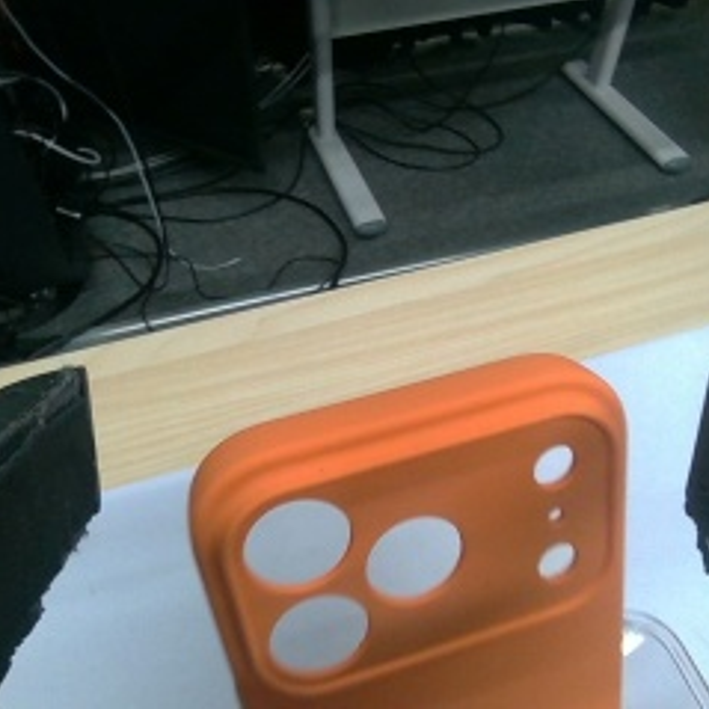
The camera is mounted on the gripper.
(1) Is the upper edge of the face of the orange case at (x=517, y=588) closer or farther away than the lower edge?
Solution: closer
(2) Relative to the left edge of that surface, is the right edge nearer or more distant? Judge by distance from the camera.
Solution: more distant
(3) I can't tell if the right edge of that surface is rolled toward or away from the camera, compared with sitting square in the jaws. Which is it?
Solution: away
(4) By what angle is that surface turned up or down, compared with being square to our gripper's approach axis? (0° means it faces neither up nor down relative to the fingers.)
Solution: down by 3°
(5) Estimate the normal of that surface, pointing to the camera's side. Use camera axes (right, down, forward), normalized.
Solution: [0.24, 0.35, -0.91]
